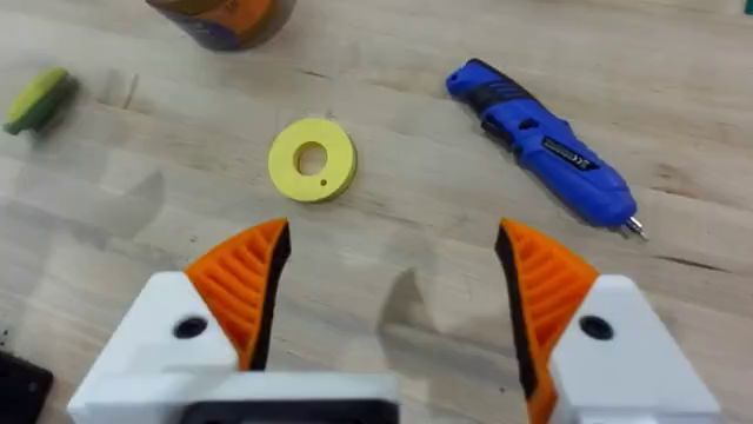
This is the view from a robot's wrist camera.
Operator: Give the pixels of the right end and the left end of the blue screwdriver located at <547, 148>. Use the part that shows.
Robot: <644, 240> and <459, 65>
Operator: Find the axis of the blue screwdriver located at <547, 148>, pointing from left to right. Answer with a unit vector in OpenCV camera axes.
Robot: x=0.61, y=0.73, z=-0.29
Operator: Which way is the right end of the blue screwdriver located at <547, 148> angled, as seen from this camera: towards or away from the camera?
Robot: Towards
